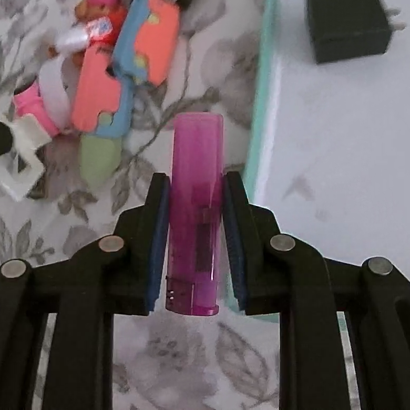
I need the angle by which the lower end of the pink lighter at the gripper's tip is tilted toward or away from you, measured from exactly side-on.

0°.

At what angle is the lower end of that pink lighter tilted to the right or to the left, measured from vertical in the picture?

3° to the left.

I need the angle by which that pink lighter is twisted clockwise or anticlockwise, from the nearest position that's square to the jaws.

3° clockwise.

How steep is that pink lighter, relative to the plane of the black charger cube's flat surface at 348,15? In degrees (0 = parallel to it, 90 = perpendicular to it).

5°.

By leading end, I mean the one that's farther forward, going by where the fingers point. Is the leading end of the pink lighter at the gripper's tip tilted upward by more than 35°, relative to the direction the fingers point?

Yes.

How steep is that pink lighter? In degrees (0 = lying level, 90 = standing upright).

6°.

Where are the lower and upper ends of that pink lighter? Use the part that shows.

190,315 and 200,112

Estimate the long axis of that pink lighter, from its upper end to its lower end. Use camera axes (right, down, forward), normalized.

(-0.04, 1.00, -0.02)

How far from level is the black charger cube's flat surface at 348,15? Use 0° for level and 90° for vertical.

6°.

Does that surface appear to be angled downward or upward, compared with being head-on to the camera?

Upward.

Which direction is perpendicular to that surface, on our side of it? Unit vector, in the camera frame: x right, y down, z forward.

(-0.19, -0.12, -0.97)

